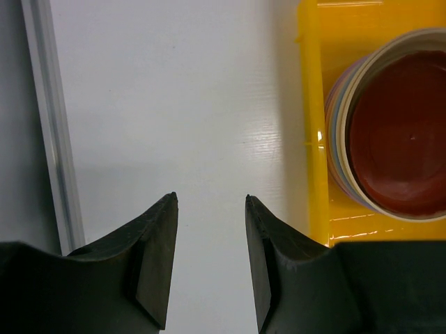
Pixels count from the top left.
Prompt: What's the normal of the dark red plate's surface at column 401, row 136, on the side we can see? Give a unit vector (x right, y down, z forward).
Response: (0.11, 0.13, -0.99)

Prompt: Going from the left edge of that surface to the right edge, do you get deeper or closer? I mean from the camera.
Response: deeper

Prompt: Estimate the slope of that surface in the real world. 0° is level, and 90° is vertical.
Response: 2 deg

